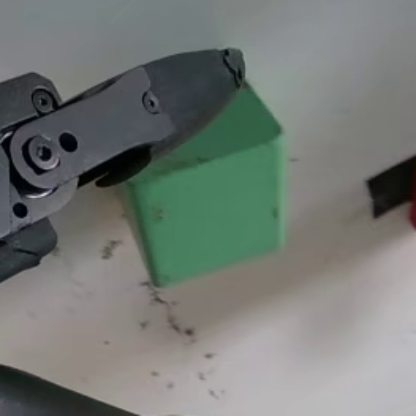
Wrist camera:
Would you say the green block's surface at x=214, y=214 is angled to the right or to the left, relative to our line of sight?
Right
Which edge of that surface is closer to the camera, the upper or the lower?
Upper
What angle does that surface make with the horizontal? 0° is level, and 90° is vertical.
1 degree
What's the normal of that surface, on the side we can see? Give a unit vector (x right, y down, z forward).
[0.35, 0.63, -0.70]
